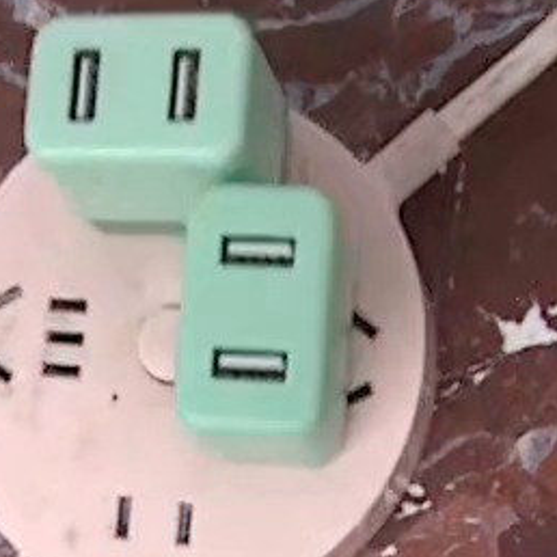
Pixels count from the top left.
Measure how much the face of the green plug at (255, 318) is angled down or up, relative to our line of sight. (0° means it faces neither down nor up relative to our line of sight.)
10 degrees up
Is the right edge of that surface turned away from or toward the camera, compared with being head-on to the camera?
toward the camera
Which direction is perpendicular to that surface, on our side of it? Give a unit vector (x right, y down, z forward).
(-0.13, -0.19, -0.97)
